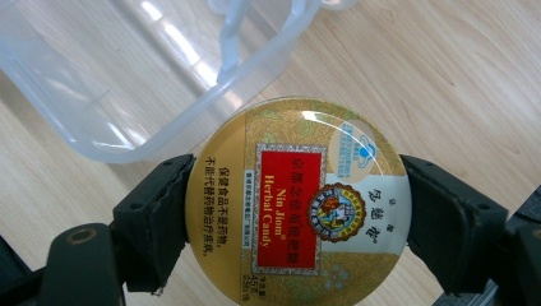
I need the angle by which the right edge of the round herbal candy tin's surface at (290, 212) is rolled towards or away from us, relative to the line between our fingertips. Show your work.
Normal (right, down, forward): [-0.01, 0.06, -1.00]
Line between the fingertips: [1.00, 0.01, 0.01]
Result: Towards by 1 degree
